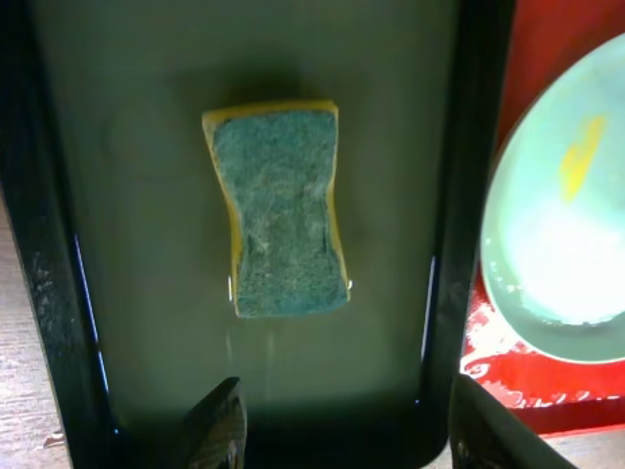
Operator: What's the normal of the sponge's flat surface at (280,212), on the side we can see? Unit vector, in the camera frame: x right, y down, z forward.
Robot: [0.12, 0.37, -0.92]
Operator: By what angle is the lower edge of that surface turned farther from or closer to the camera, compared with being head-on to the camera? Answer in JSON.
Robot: {"direction": "farther", "degrees": 19}
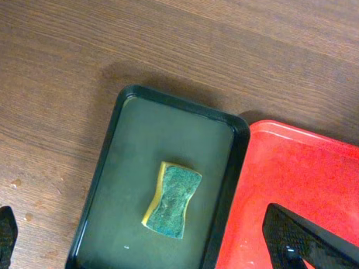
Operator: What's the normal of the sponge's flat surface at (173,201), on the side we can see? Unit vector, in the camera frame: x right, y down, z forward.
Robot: [0.23, -0.06, -0.97]
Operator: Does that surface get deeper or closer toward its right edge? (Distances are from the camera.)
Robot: deeper
